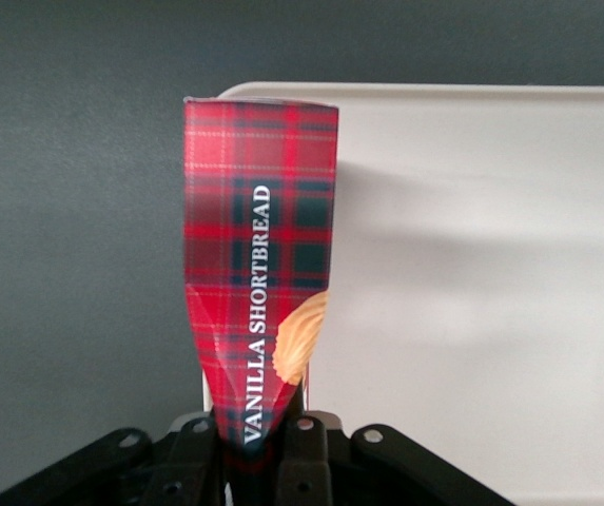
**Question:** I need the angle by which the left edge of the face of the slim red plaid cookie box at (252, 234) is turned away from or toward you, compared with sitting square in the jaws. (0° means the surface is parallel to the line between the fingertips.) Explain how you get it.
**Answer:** Normal (right, down, forward): (0.09, 0.11, -0.99)
Line between the fingertips: (1.00, -0.01, 0.03)
Result: Toward by 3 degrees

